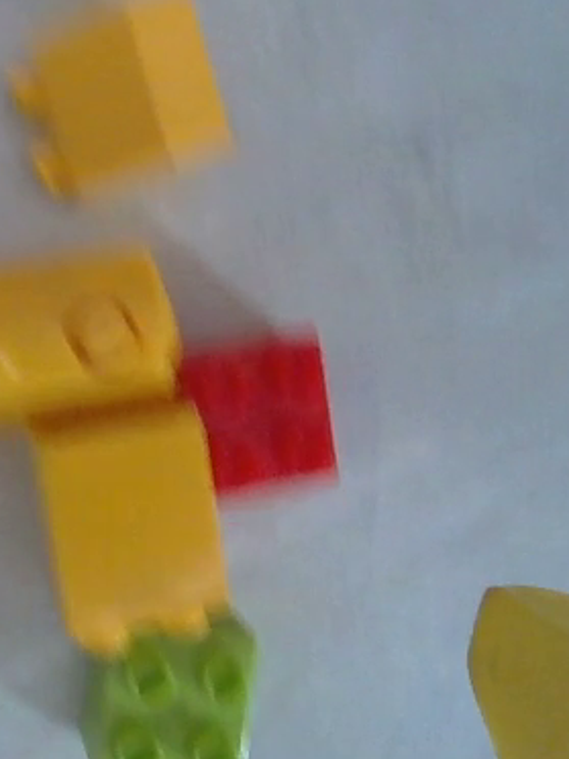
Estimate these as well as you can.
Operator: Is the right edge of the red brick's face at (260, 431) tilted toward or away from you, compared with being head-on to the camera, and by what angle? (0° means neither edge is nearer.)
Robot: away from me by 25 deg
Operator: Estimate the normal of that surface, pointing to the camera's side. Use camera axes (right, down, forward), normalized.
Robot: (0.45, 0.04, -0.89)
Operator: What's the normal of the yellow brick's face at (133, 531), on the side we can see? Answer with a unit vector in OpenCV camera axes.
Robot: (0.38, 0.08, -0.92)
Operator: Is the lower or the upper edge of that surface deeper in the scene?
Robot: the lower edge
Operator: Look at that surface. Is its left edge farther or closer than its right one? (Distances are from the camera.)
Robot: closer
